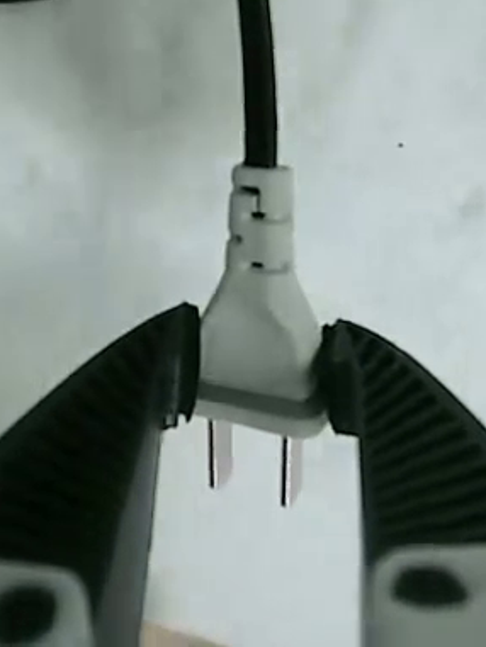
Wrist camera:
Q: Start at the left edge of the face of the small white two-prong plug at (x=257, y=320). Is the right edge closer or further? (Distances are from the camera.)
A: closer
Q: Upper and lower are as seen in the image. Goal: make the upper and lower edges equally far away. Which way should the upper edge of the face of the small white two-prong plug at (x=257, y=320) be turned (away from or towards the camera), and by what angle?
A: turn it 22 degrees away from the camera
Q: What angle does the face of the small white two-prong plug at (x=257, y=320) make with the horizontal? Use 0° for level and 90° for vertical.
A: 13 degrees
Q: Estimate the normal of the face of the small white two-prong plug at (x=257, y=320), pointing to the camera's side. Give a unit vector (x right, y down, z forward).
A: [-0.23, 0.38, -0.90]
